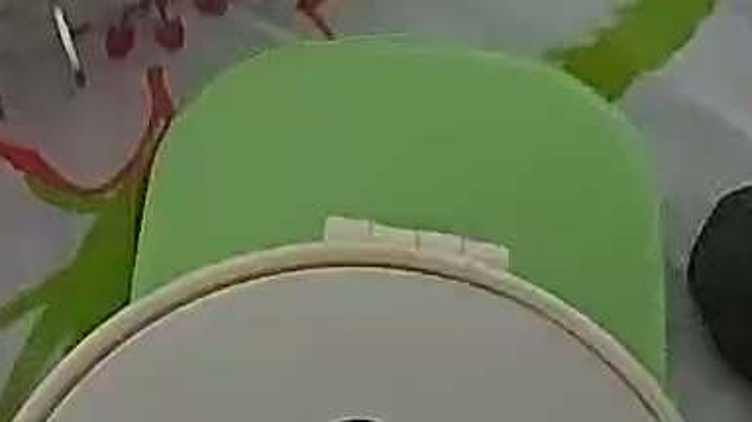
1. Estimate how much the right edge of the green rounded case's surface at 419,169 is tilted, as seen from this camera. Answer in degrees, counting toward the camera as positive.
-5
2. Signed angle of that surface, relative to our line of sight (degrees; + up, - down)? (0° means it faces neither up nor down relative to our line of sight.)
20
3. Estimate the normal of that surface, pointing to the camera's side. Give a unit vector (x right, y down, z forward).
[0.04, -0.31, -0.95]
